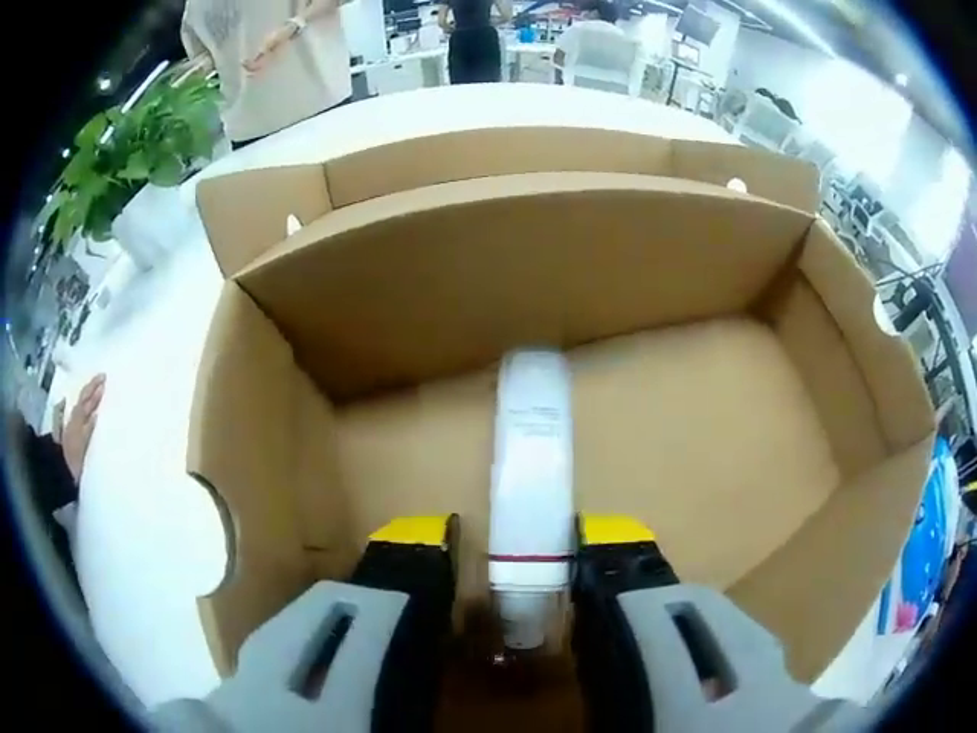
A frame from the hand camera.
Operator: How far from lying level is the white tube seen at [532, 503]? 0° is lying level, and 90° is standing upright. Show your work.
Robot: Ends: lower [525, 653]; upper [535, 350]
Axis, upper to lower (right, down, forward): [-0.08, 0.83, -0.55]
Up: [-0.04, -0.50, -0.86]
Result: 3°
